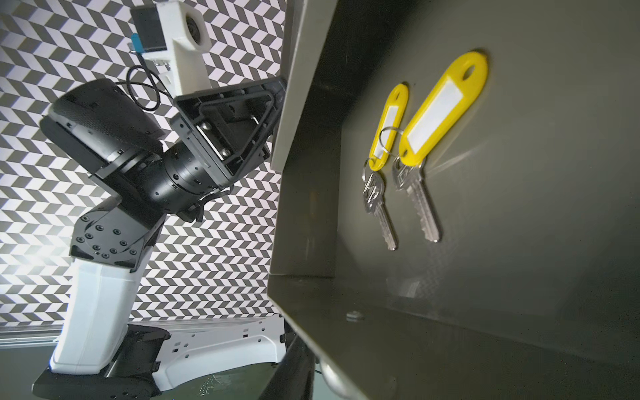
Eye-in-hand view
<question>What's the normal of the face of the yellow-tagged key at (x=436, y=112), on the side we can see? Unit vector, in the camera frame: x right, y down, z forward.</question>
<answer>(-0.93, 0.14, -0.34)</answer>
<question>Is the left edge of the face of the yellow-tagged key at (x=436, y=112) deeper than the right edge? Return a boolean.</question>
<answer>True</answer>
